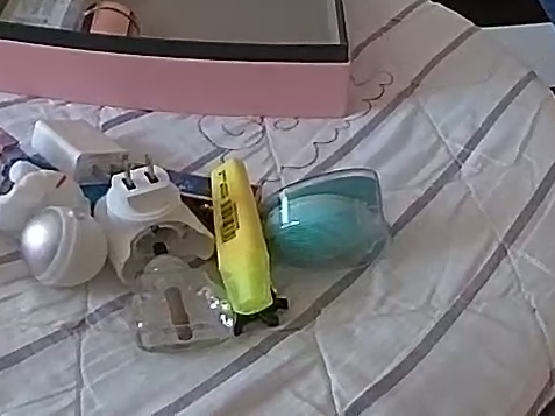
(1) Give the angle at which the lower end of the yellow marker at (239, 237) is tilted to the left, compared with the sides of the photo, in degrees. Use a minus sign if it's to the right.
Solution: -9
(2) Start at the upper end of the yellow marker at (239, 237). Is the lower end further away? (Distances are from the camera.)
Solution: nope
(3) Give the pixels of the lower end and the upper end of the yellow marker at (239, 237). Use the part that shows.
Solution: (252, 317) and (227, 155)
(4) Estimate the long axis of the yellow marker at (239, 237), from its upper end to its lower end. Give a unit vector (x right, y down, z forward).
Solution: x=0.16, y=0.75, z=-0.65
